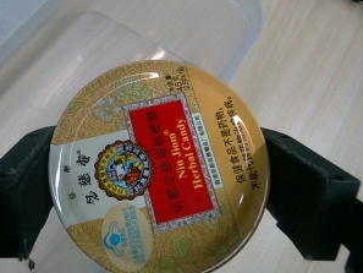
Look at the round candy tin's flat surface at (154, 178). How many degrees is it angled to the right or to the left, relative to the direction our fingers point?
Right by 1°.
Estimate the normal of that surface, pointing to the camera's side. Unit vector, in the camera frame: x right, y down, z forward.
x=0.20, y=-0.14, z=-0.97
